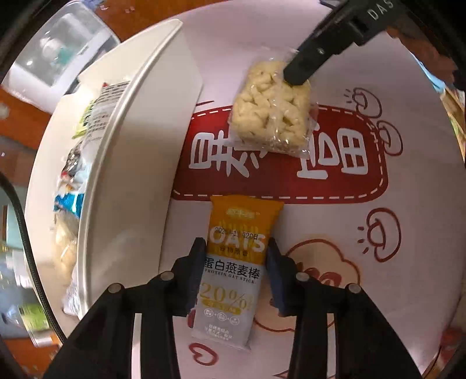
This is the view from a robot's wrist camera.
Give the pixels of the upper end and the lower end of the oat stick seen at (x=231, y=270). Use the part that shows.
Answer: (x=248, y=194) and (x=212, y=343)
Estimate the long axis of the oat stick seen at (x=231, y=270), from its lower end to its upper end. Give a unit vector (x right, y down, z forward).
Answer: (0.22, -0.96, 0.18)
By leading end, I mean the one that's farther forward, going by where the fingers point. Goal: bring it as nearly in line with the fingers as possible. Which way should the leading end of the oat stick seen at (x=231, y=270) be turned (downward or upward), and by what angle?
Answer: Turn it down by 67 degrees
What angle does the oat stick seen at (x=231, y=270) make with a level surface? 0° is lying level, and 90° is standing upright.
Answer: 0 degrees
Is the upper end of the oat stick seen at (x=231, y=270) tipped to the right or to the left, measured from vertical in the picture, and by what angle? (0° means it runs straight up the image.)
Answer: Right by 14 degrees
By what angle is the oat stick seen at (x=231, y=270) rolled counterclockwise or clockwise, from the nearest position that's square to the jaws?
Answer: CW by 13 degrees
